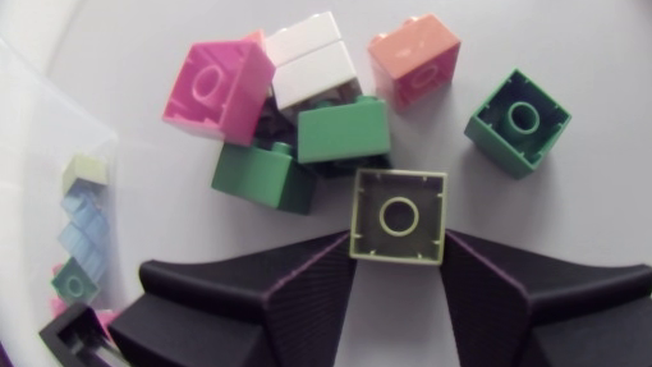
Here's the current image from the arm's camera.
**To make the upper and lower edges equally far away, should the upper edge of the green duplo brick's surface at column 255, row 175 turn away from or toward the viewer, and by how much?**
turn it toward the viewer by 12 degrees

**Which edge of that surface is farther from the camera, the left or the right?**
the left edge

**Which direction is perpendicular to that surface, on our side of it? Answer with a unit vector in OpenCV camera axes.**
[-0.29, -0.15, -0.95]

